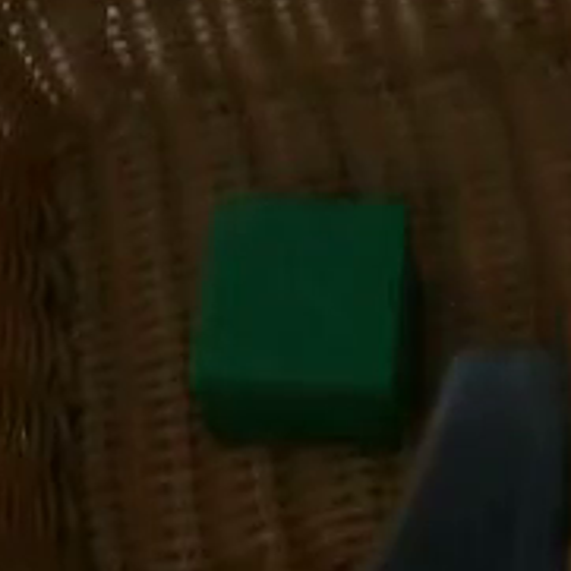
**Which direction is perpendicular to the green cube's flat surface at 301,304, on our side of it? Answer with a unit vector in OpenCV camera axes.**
(-0.14, -0.34, -0.93)

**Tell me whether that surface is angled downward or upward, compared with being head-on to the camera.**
upward

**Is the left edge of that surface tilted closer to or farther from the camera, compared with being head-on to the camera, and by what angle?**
farther from the camera by 8°

